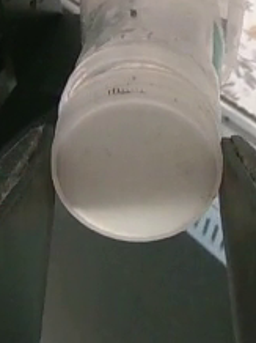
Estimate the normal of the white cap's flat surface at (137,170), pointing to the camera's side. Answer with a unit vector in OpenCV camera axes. [-0.02, 0.60, -0.80]
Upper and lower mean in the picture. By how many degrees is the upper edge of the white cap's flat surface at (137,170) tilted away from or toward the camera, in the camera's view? 37° toward.
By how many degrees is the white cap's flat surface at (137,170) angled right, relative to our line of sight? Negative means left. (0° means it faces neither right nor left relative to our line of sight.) 0
